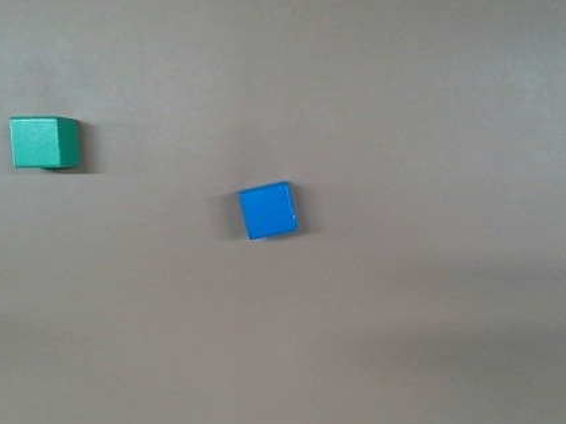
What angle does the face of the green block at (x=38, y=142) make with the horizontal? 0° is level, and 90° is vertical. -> 1 degree
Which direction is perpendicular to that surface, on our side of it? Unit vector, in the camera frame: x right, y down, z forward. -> [0.01, 0.10, -0.99]
